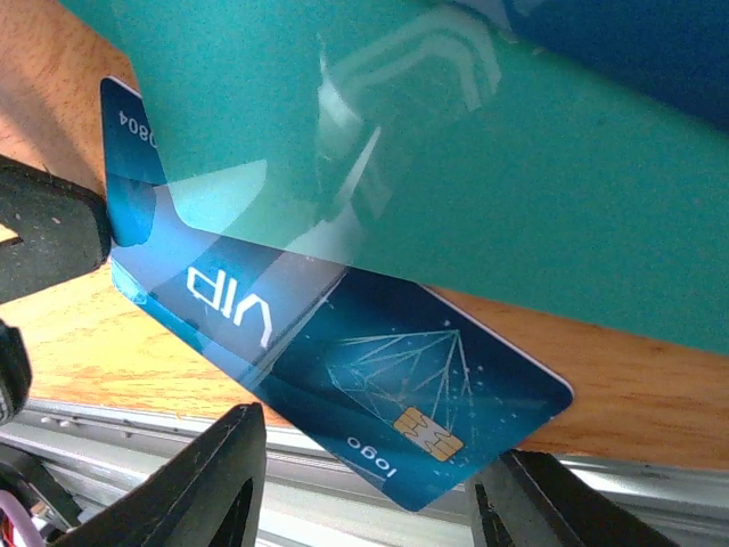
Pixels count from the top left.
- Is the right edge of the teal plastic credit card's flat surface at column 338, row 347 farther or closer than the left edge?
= closer
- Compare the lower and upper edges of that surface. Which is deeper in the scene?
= lower
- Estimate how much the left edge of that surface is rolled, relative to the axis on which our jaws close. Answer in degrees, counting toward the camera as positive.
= -27
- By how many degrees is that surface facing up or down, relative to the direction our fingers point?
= 8° down
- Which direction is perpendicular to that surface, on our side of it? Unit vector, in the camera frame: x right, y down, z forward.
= (-0.46, 0.50, -0.73)
